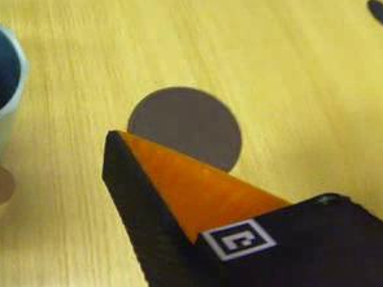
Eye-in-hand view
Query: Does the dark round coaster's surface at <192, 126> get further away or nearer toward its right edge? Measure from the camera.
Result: further away
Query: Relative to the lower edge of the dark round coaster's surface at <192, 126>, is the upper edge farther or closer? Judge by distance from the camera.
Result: farther
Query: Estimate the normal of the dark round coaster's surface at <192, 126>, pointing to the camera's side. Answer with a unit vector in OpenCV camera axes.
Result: [0.45, -0.34, -0.83]
